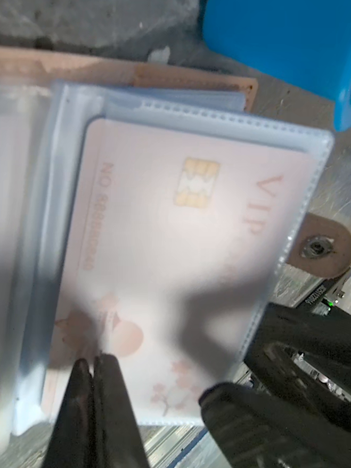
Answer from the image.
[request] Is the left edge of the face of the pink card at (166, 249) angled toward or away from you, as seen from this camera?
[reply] toward
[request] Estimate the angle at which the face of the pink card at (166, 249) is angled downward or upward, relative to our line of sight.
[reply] down by 34 degrees
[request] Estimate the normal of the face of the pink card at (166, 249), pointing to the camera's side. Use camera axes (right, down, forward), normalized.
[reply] (0.29, 0.50, -0.82)
